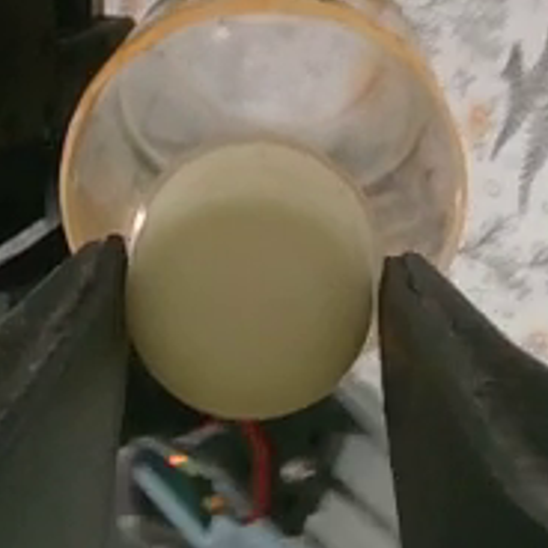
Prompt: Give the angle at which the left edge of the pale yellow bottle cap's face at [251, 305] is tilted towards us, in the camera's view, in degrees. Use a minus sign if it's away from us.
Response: 2

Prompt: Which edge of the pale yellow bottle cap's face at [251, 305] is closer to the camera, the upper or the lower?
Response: Upper.

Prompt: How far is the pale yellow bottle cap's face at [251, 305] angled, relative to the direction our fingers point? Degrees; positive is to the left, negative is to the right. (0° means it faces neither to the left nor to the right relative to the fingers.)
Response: -4

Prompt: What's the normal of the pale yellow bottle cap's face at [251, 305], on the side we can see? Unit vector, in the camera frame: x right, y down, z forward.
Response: x=0.06, y=0.31, z=-0.95

